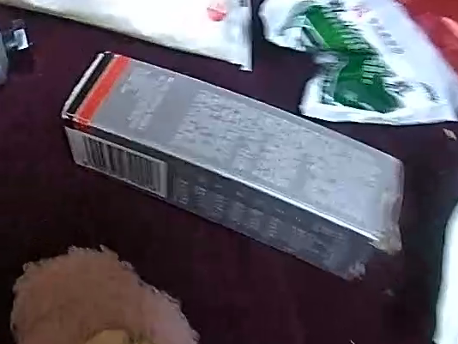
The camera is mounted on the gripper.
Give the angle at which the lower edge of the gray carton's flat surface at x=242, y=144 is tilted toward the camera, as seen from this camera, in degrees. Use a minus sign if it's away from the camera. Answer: 33
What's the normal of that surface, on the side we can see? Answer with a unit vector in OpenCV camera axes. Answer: x=0.10, y=-0.49, z=-0.87
